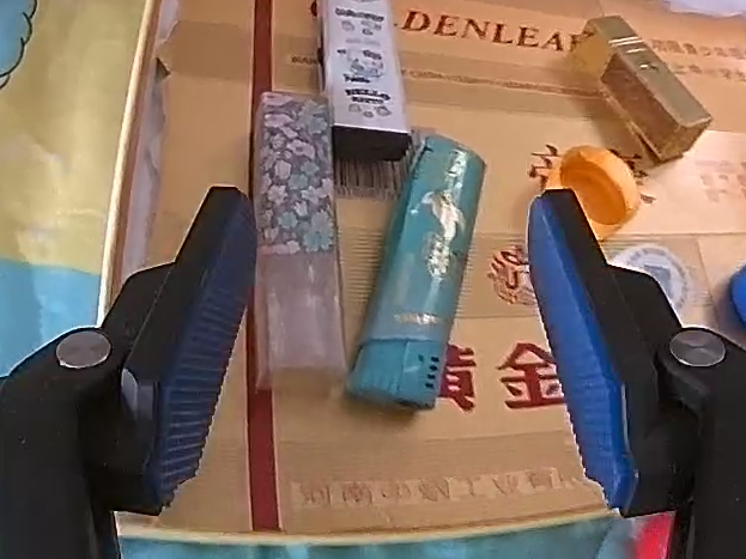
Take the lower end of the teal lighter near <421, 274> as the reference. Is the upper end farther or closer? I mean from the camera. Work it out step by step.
Ends: upper <453, 139>; lower <387, 408>
Axis, lower to upper (right, down, forward): (0.24, -0.86, 0.45)
Result: Farther
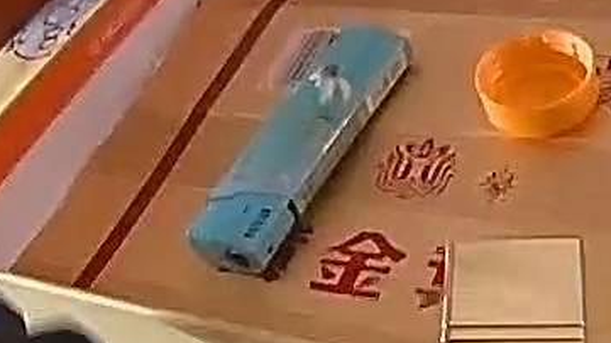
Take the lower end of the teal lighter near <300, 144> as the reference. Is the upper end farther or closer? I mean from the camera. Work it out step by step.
Ends: upper <383, 21>; lower <219, 269>
Axis, lower to upper (right, down, forward): (0.47, -0.73, 0.50)
Result: Farther
